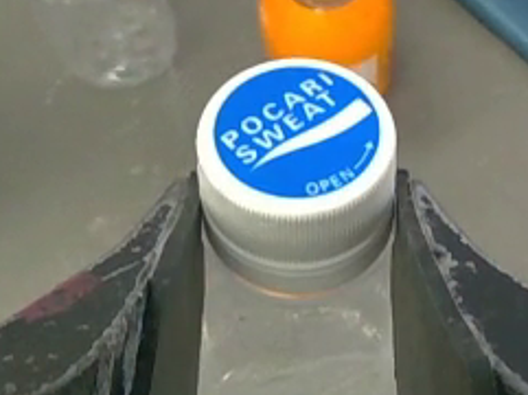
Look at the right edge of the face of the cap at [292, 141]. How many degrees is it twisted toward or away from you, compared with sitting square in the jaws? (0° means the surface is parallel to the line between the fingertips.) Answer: 2° toward me
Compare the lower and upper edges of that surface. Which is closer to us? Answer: the lower edge
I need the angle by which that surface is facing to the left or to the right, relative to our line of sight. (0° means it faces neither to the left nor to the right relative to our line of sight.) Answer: 3° to the left
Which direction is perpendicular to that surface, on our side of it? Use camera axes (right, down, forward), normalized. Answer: [-0.07, -0.50, -0.87]
